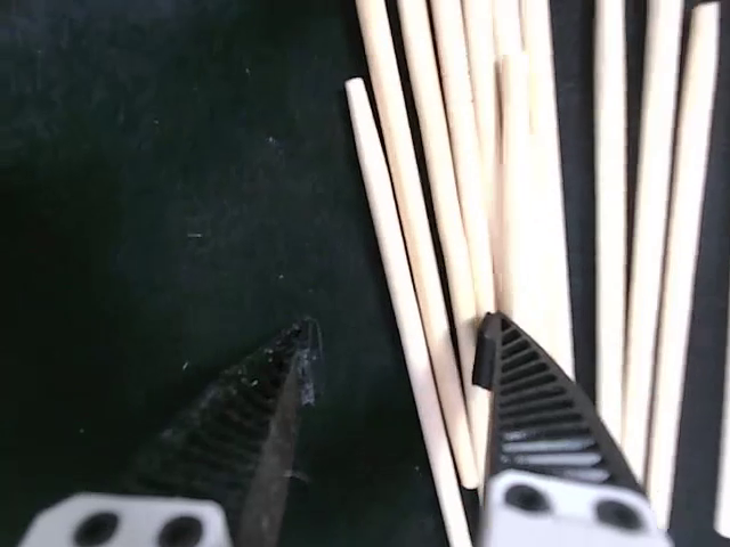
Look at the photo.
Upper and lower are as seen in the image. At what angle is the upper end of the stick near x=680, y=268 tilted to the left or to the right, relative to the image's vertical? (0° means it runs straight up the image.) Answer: 5 degrees right
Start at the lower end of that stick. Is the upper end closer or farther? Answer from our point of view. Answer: Closer
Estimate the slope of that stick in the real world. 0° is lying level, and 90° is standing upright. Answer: 1 degree
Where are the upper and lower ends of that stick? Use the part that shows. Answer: x=702, y=4 and x=653, y=524
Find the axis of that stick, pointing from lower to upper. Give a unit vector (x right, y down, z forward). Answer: (-0.06, -0.96, -0.28)
